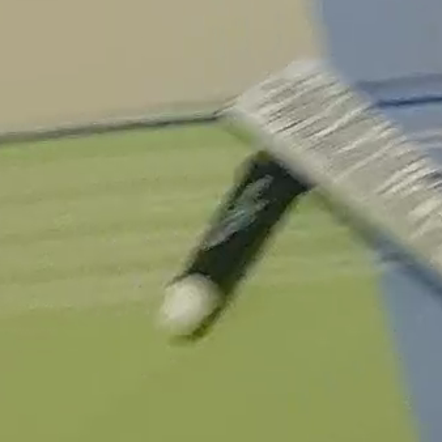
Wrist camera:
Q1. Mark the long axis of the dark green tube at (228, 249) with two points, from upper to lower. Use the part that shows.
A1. (282, 162) and (175, 337)

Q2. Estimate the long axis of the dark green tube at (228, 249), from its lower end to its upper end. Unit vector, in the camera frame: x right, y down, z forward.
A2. [0.44, -0.70, 0.56]

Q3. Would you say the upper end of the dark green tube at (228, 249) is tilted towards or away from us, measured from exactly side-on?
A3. Away

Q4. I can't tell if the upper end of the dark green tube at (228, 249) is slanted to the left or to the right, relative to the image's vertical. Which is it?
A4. Right

